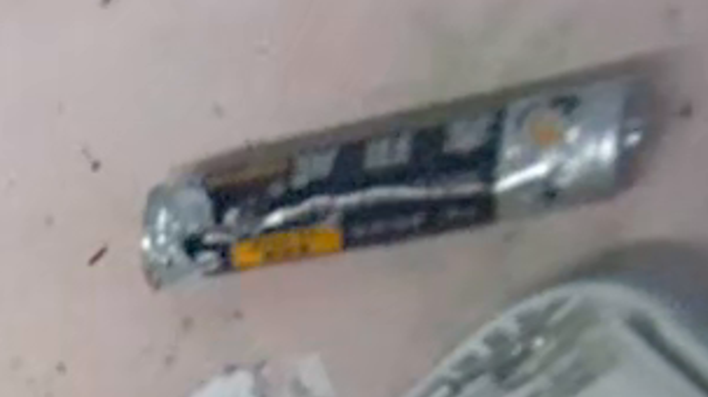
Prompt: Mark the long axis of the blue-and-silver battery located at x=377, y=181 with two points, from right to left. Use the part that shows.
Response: x=651, y=118 and x=141, y=236

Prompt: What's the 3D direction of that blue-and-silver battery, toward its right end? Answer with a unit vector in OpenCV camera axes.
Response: x=0.99, y=-0.09, z=-0.14

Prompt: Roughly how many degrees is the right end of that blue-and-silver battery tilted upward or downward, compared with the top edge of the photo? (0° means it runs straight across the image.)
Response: 13° up

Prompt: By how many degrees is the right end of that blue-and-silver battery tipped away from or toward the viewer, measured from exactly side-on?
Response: 7° toward

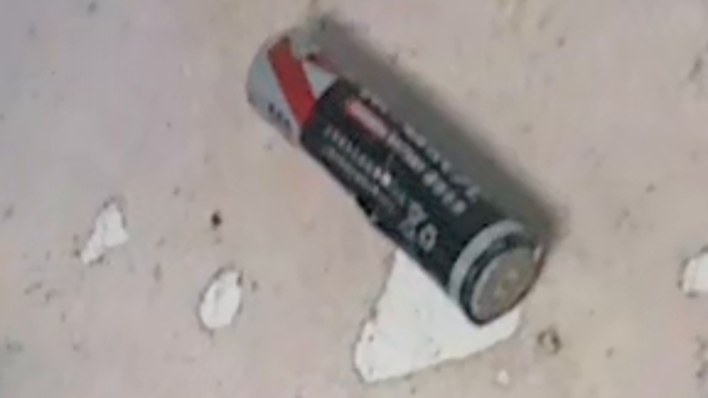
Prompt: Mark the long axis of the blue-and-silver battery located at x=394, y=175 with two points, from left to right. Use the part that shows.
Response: x=261, y=52 and x=524, y=295

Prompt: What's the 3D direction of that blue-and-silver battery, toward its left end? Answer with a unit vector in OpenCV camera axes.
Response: x=-0.61, y=-0.52, z=0.60

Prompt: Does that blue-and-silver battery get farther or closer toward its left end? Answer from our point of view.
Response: farther

